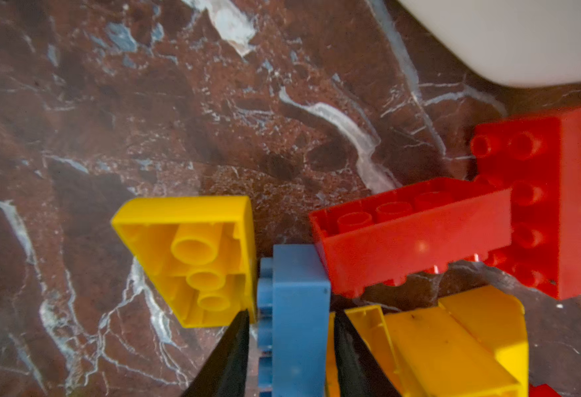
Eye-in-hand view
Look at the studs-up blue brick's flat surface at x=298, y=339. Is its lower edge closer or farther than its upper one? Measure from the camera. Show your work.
Normal (right, down, forward): (0.04, 0.18, -0.98)
Result: farther

